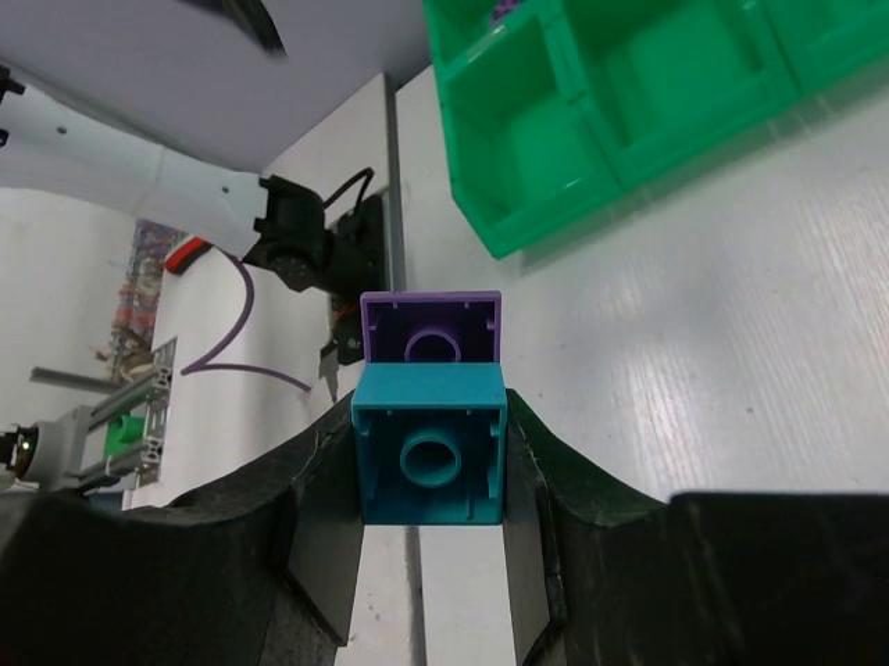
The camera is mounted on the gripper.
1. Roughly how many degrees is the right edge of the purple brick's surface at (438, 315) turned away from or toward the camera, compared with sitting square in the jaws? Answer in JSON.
{"direction": "toward", "degrees": 3}
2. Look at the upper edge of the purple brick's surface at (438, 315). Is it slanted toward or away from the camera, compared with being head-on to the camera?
toward
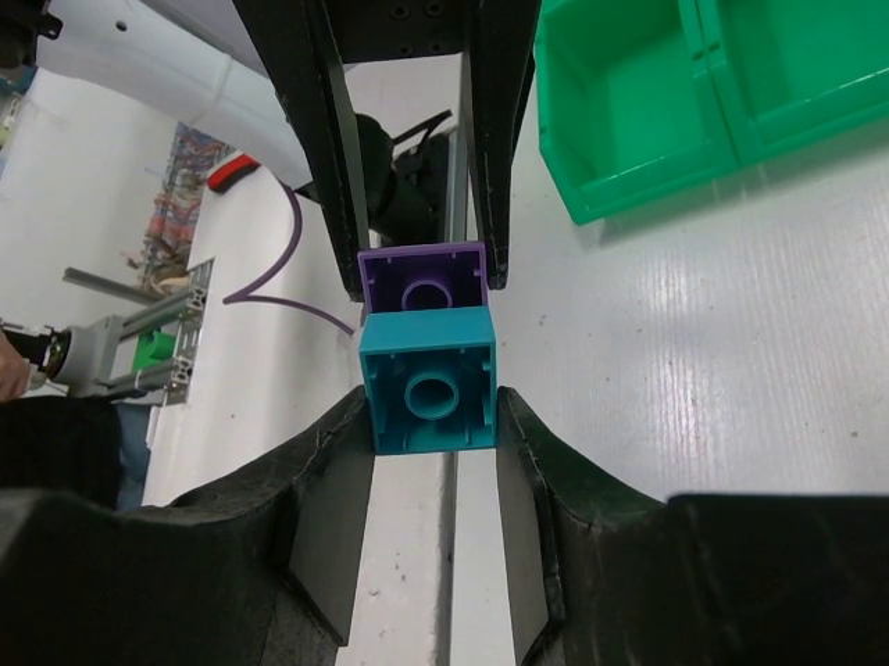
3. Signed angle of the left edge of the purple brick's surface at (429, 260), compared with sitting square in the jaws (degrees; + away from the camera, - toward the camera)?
-1
